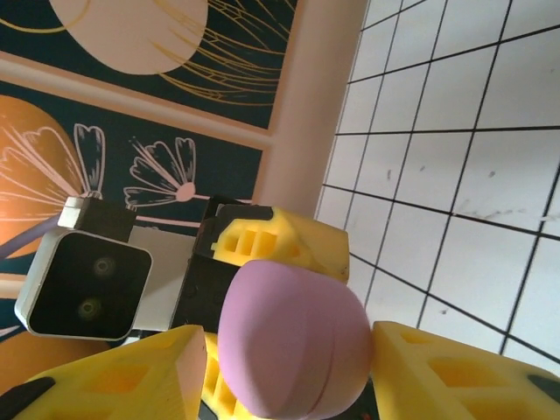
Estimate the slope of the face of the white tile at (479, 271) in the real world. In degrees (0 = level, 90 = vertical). 0°
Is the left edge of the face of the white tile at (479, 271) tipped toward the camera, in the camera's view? No
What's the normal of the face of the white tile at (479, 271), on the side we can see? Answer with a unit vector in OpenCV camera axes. (-0.90, -0.17, -0.41)
